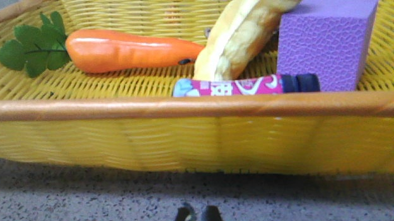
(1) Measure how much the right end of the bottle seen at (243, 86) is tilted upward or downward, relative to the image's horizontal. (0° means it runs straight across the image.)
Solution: 3° upward
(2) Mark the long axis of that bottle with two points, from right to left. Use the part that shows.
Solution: (320, 82) and (172, 90)
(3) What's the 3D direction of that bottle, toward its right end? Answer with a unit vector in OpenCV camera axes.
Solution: x=0.99, y=-0.04, z=-0.13
